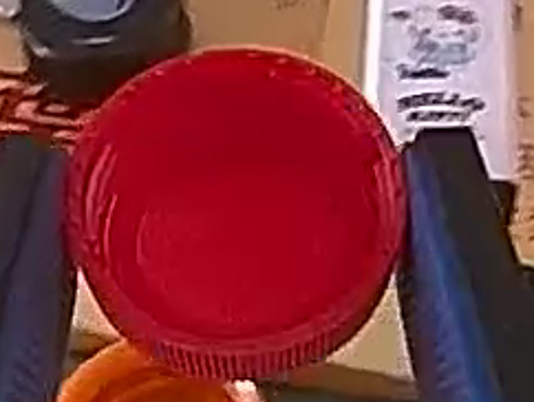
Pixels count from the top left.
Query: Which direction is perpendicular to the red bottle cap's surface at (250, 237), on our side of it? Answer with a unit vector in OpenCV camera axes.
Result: (-0.15, -0.34, -0.93)
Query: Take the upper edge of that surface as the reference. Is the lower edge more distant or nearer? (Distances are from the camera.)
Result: nearer
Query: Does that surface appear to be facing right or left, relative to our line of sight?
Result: left
